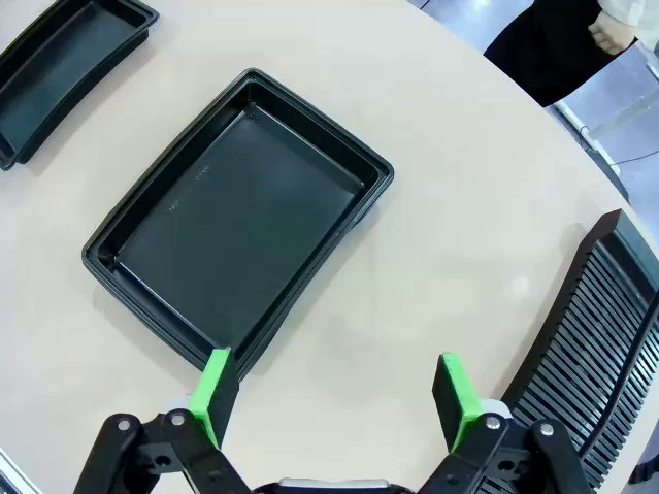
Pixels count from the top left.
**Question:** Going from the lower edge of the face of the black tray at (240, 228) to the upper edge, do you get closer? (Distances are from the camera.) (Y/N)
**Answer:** N

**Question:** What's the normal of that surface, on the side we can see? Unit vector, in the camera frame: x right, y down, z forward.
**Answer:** (0.17, -0.17, -0.97)

